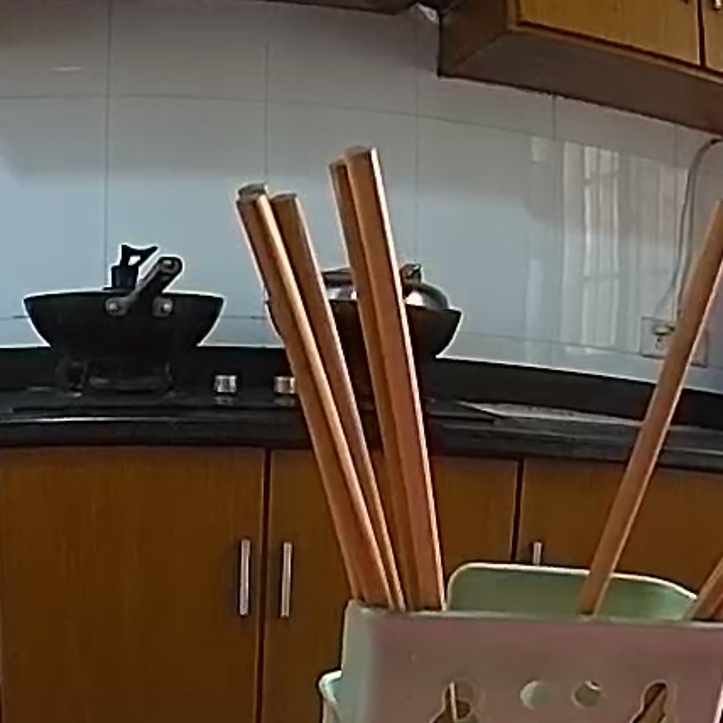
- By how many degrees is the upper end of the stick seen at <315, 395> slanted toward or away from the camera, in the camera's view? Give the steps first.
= Ends: upper <248, 187>; lower <375, 607>
Axis, lower to upper (right, down, forward): (-0.23, -0.91, -0.35)
Result: toward the camera by 23°
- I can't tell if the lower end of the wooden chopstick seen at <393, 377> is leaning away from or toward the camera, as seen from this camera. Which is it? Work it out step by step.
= Ends: lower <430, 610>; upper <346, 149>
Axis, upper to lower (right, down, forward): (0.16, 0.87, 0.47)
Result: away from the camera
